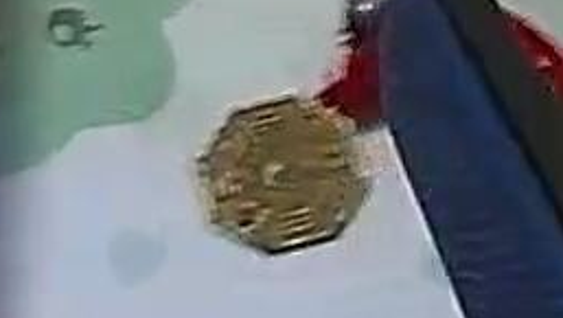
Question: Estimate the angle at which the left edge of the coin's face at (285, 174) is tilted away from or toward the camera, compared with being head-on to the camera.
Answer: toward by 4°

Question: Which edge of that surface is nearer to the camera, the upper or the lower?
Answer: lower

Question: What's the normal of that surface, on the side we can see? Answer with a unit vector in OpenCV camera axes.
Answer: [0.06, -0.40, -0.91]

